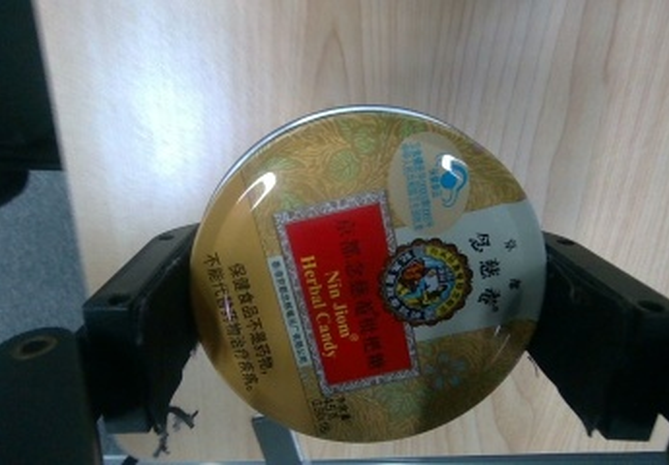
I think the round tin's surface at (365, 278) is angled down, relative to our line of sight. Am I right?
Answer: Yes
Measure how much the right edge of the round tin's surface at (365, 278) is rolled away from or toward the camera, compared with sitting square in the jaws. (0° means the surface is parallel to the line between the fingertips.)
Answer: 0 degrees
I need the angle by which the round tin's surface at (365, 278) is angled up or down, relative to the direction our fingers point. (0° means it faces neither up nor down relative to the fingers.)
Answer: Up by 3 degrees
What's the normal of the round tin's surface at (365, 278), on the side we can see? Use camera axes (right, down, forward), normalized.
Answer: x=0.05, y=0.25, z=-0.97
